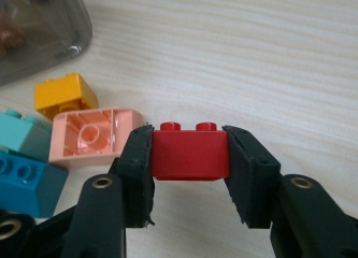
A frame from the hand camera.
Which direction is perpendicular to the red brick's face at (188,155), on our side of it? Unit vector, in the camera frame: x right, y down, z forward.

[0.07, -0.27, -0.96]

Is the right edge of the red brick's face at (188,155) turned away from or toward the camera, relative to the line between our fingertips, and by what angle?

1 degree away.

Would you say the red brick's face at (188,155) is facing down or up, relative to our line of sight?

Up.

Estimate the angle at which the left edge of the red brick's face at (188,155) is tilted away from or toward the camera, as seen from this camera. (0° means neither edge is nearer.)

6 degrees toward.

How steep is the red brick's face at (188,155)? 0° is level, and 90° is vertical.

8 degrees.

